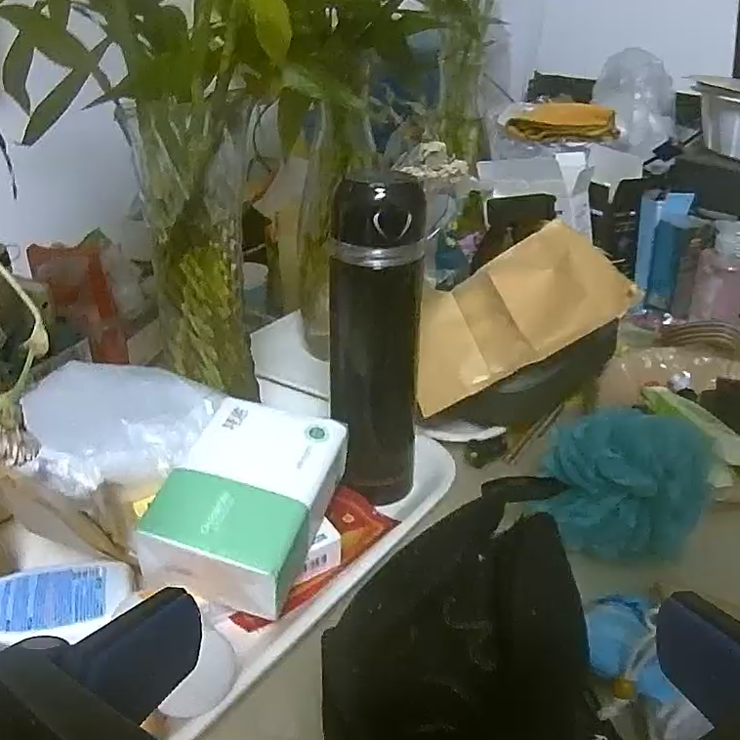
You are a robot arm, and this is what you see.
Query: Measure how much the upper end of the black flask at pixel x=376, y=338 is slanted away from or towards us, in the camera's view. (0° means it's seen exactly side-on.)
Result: 25 degrees towards us
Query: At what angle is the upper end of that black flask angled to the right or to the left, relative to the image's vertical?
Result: 0 degrees
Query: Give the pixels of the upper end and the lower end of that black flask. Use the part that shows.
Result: x=377, y=173 and x=377, y=504
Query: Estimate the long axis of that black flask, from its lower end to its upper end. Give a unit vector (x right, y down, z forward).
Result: x=-0.01, y=-0.89, z=-0.45
